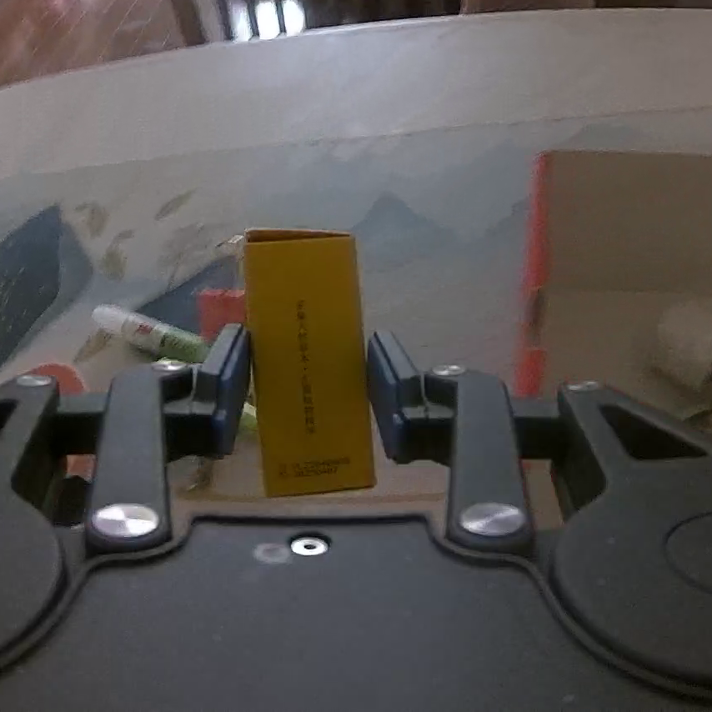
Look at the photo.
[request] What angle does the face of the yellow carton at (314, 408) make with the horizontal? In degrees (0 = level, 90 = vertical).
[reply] 43°
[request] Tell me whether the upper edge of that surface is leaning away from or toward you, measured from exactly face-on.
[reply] toward me
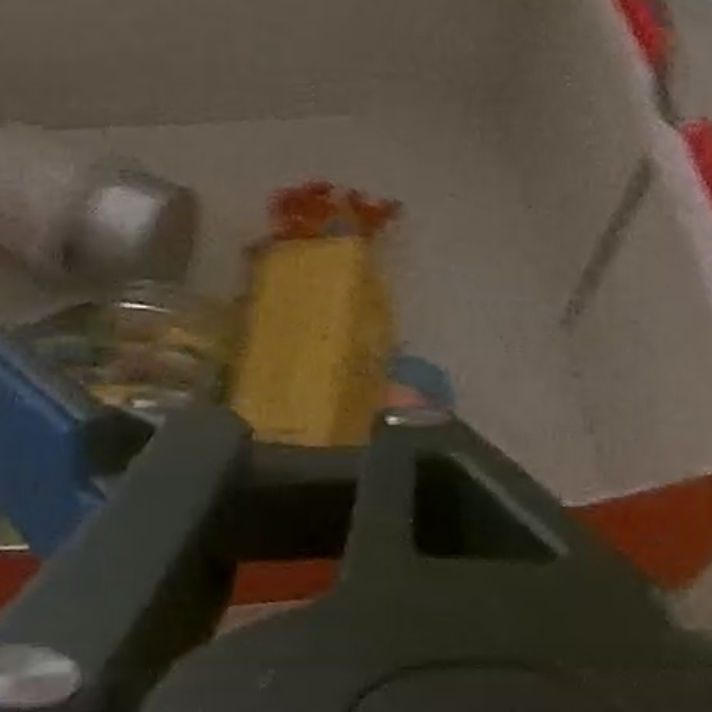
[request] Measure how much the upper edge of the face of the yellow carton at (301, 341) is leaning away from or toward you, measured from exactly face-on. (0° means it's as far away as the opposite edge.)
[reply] away from me by 38°
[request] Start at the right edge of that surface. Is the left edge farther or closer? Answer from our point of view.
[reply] farther
